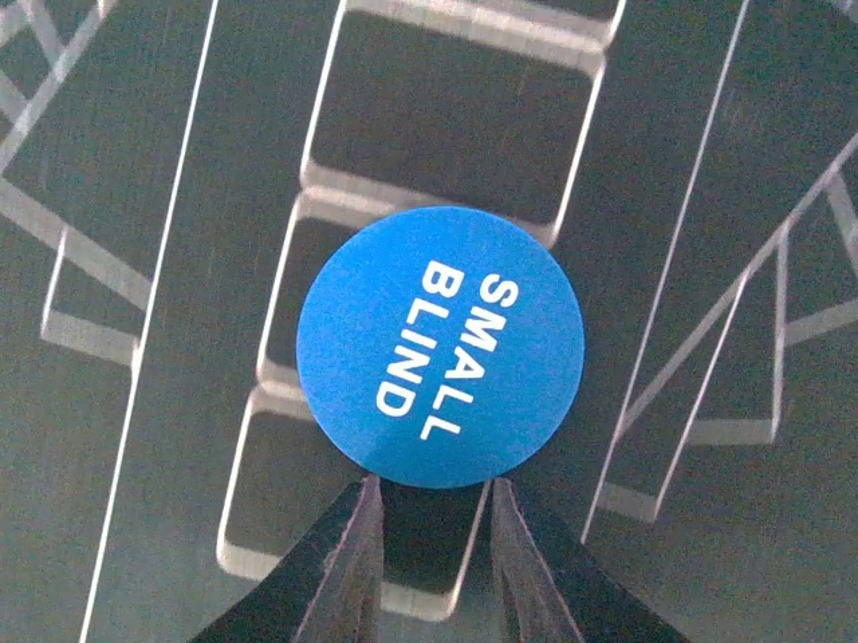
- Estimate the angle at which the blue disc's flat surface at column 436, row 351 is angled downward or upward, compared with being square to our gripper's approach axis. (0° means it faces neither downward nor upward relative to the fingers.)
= 20° up
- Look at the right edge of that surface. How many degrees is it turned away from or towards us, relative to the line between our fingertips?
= 1° away
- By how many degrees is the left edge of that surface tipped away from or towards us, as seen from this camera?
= 1° towards
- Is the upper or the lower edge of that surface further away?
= lower
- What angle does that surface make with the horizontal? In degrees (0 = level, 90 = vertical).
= 1°
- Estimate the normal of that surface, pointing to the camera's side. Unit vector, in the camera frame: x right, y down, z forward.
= (0.00, 0.10, -0.99)
